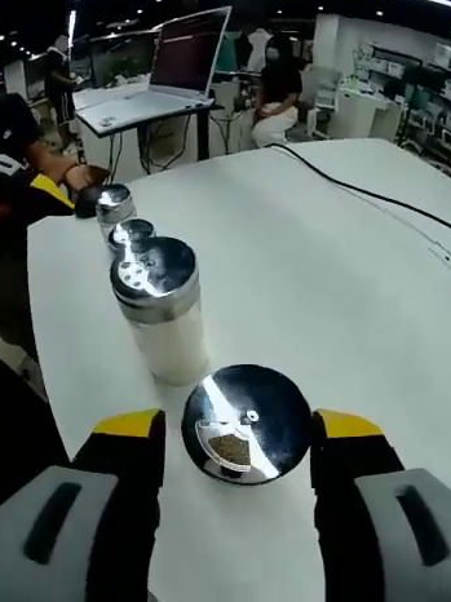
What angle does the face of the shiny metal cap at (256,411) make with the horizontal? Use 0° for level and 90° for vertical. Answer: 14 degrees.
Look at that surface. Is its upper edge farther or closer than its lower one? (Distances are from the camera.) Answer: Farther.
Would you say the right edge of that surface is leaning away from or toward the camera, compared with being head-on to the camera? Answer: Away from the camera.
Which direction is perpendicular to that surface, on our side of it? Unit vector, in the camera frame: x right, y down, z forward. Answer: [0.07, -0.79, -0.61]
